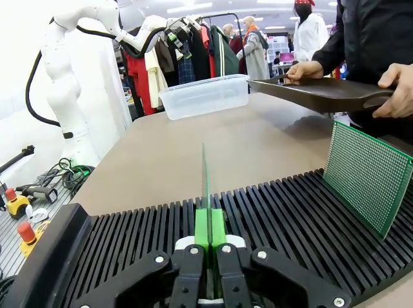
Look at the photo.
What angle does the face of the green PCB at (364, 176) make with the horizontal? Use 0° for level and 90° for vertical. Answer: 78°
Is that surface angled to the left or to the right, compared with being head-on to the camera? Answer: left
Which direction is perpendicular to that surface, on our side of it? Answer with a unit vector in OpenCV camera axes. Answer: x=-0.99, y=0.00, z=-0.10
